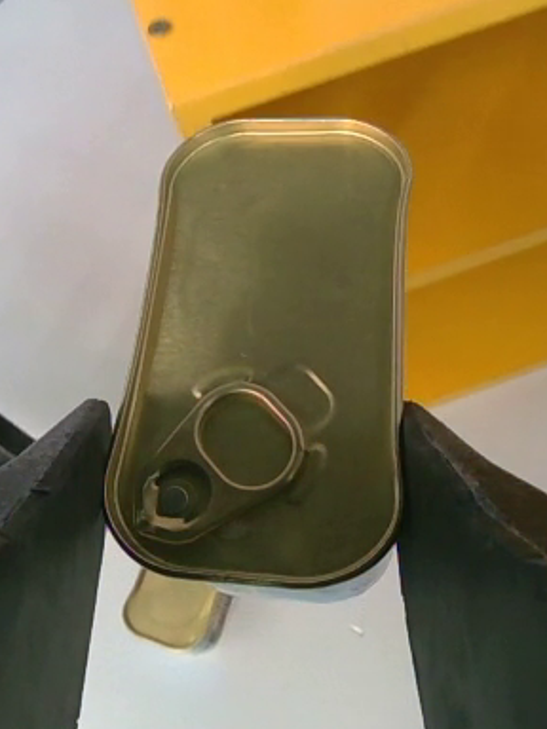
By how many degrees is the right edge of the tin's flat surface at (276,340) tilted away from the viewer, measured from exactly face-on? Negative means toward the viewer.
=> -6
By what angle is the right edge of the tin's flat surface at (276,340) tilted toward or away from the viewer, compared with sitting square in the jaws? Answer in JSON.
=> {"direction": "toward", "degrees": 7}
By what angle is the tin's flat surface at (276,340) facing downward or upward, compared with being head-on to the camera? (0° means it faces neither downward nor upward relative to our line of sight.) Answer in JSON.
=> {"direction": "up", "degrees": 25}
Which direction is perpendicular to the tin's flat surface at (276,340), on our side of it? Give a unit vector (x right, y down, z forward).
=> x=-0.10, y=-0.39, z=-0.92
